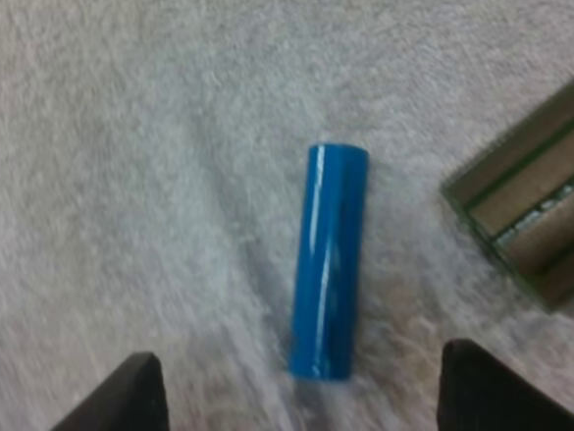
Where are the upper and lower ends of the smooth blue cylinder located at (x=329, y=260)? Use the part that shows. (x=341, y=144) and (x=317, y=379)
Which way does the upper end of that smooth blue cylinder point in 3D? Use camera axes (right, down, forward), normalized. [0.11, -0.99, 0.13]
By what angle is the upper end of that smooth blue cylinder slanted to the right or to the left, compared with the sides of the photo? 6 degrees right
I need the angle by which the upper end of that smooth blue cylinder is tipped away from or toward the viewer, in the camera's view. 4 degrees away
